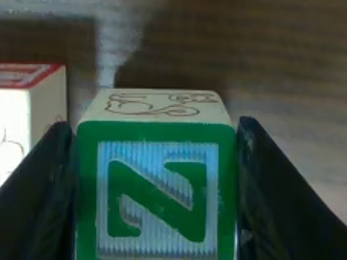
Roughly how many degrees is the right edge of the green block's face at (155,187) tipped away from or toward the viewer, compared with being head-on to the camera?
Away by 2 degrees.
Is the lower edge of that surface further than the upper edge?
Yes.
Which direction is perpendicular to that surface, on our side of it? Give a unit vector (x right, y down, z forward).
x=0.06, y=0.13, z=-0.99
